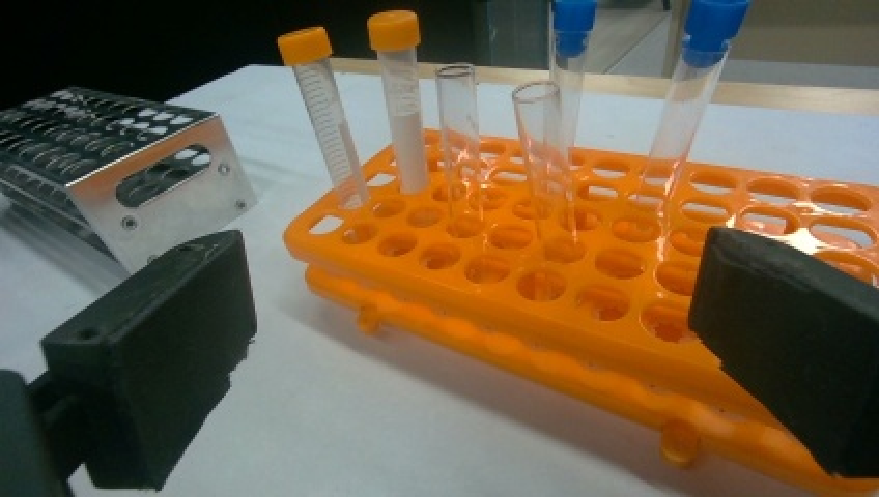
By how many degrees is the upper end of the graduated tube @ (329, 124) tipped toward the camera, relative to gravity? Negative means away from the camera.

-4

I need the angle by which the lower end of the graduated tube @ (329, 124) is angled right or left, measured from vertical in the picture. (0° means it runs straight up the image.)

18° right.

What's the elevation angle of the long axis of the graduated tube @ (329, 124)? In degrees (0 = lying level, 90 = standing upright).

86°.

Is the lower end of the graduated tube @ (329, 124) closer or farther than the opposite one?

Farther.

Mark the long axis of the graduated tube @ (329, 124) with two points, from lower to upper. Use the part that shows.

(356, 207) and (300, 30)

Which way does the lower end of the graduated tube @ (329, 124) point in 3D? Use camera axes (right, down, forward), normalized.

(0.17, 0.81, 0.57)

